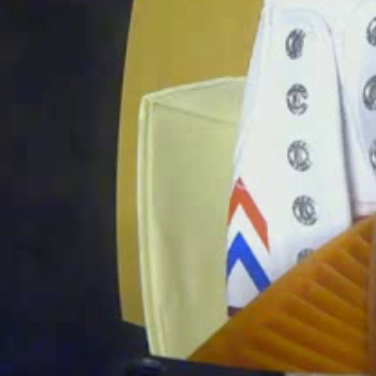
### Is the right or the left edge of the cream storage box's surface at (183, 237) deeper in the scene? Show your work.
Normal (right, down, forward): x=0.47, y=-0.02, z=-0.88
Result: Right.

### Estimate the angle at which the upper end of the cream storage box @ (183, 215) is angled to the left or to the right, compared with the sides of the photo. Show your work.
Ends: upper (192, 71); lower (190, 358)
Result: 0 degrees.

